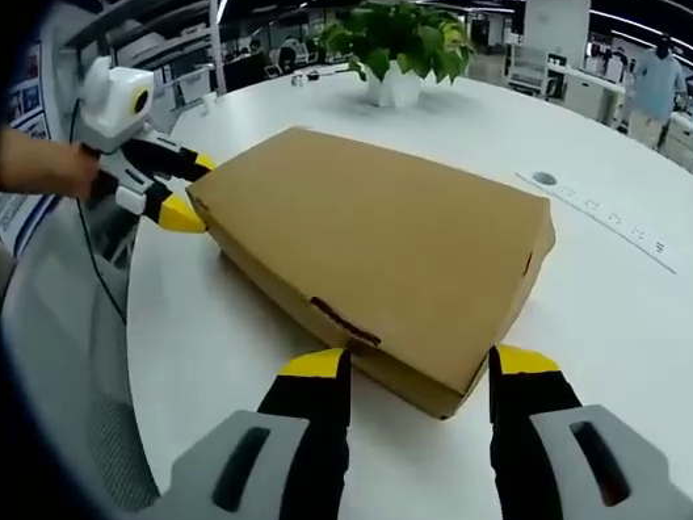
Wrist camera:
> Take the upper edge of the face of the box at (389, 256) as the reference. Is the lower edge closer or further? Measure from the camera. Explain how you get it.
Normal (right, down, forward): x=-0.16, y=-0.67, z=-0.73
Result: closer
